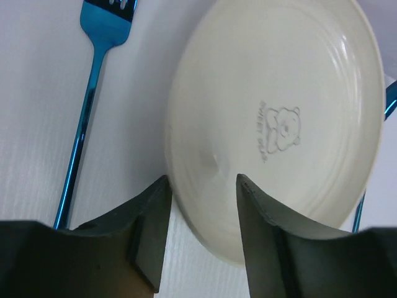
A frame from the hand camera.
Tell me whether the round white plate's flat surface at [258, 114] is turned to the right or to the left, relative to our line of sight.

to the right

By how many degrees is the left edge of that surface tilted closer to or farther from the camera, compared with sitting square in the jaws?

closer to the camera by 27°

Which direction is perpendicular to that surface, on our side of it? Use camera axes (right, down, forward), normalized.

[0.43, 0.17, -0.89]

